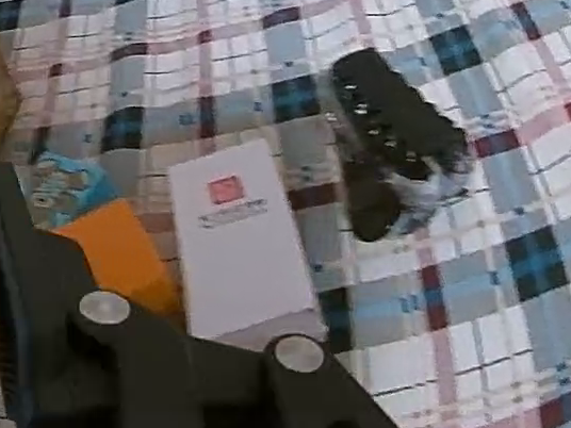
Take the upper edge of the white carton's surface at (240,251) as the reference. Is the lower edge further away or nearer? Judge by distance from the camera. Nearer
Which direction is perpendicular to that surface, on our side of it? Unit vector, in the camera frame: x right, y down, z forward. (-0.10, -0.58, -0.81)
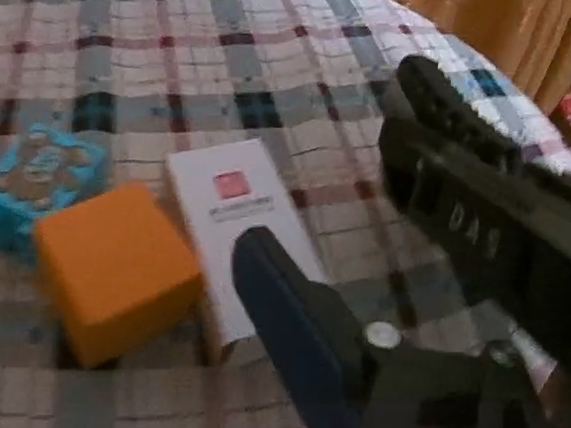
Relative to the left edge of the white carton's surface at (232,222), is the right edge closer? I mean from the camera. No
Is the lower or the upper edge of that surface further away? Upper
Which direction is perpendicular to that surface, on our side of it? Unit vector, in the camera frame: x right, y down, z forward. (0.26, -0.57, -0.78)
